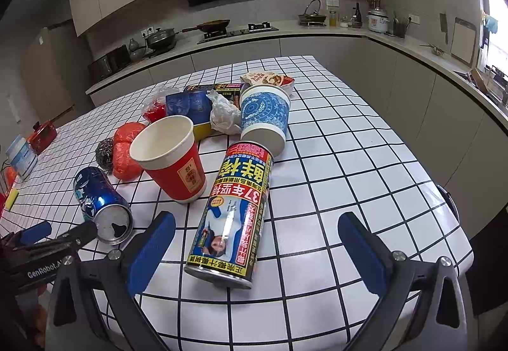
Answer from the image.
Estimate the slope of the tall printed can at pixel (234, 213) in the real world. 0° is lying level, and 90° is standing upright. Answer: 0°
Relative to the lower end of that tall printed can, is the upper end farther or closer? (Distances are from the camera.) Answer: farther
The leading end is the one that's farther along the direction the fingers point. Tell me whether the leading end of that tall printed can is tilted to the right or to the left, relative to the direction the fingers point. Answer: right
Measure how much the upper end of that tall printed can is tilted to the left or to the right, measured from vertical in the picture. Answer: 15° right
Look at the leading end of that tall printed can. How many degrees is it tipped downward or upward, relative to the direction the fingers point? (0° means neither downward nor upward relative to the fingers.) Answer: 30° up
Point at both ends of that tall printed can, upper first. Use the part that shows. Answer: (254, 142) and (215, 283)
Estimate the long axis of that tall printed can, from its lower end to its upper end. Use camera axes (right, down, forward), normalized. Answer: x=0.18, y=-0.76, z=0.62
